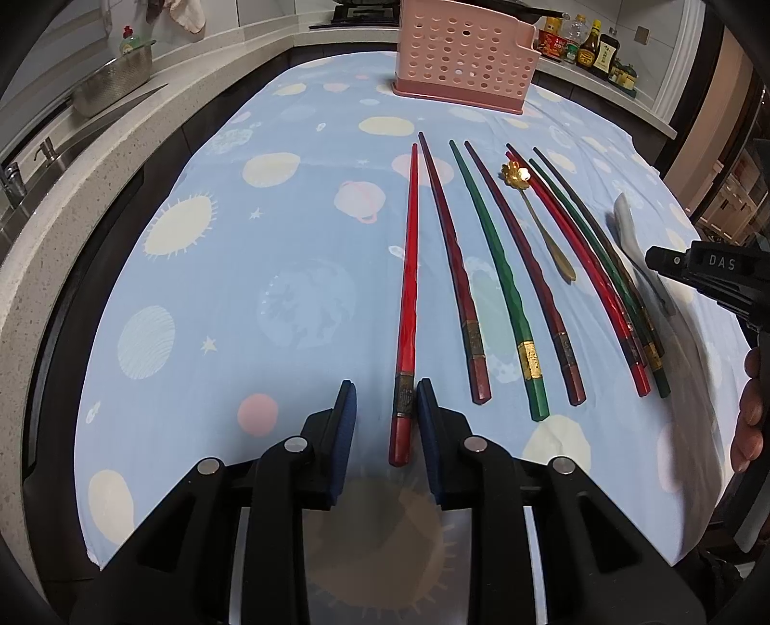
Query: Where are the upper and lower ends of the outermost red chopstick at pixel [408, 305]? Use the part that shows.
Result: [414, 143] and [398, 467]
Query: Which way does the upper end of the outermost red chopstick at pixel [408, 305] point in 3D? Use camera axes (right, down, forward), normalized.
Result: x=0.08, y=-0.86, z=0.49
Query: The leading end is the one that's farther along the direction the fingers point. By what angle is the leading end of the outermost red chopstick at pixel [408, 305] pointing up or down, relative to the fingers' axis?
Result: Up by 45°.
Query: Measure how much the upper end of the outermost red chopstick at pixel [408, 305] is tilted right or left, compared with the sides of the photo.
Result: Right by 3°.
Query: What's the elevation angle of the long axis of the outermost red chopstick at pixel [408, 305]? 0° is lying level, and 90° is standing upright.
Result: 0°.
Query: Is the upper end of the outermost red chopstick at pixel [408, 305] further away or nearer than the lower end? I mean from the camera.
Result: Further away.
